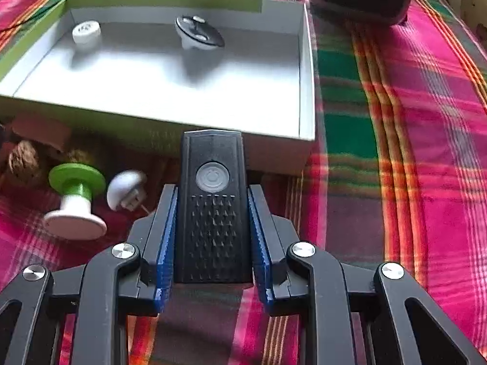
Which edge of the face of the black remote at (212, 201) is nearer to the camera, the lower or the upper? The lower edge
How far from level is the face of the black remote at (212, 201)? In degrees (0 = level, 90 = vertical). 2 degrees
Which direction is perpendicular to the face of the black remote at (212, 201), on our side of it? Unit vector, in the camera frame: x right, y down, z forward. [0.07, -0.44, -0.90]
